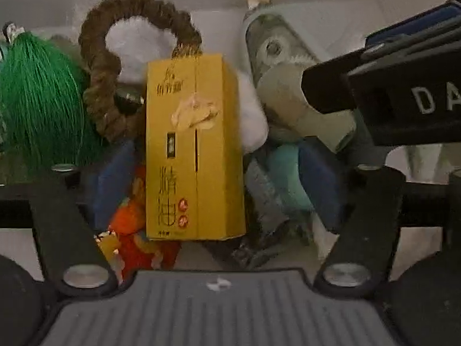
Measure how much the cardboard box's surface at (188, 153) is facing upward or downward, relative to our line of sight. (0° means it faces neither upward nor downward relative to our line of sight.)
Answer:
8° upward.
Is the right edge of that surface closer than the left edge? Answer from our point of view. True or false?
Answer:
True.
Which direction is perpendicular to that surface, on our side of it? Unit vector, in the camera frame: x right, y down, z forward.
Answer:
[-0.20, -0.09, -0.98]
